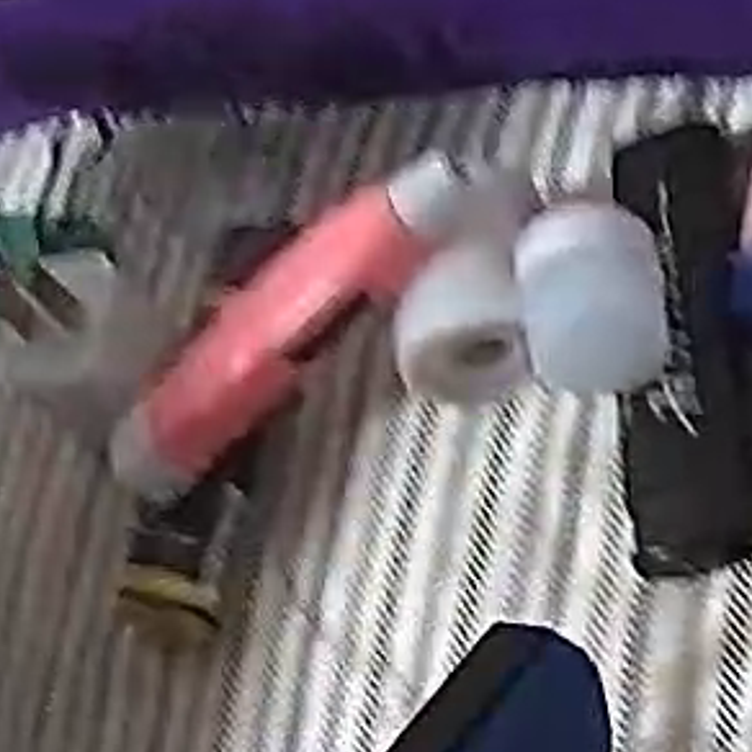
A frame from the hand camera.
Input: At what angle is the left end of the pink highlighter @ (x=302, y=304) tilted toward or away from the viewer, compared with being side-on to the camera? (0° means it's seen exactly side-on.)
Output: Away from the viewer by 27°
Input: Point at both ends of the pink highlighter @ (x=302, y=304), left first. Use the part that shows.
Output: (x=119, y=480) and (x=494, y=136)
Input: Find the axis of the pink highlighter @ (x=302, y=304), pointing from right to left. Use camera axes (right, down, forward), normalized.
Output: x=-0.70, y=0.57, z=0.43
